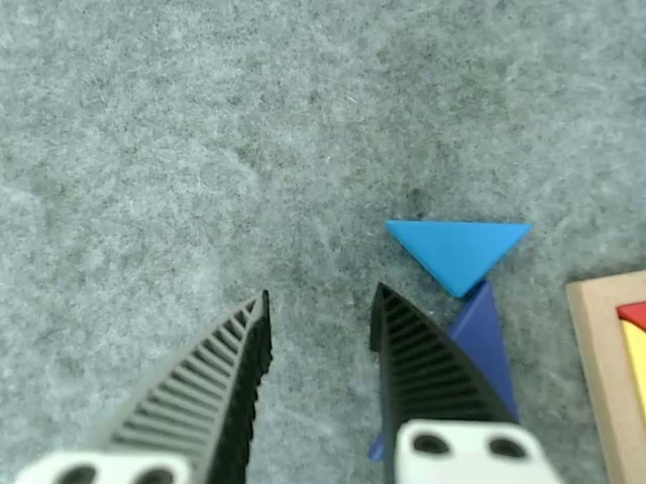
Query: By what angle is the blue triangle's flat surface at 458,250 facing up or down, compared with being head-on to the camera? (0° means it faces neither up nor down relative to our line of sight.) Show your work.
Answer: Normal (right, down, forward): [-0.01, -0.15, -0.99]
Result: up by 8°
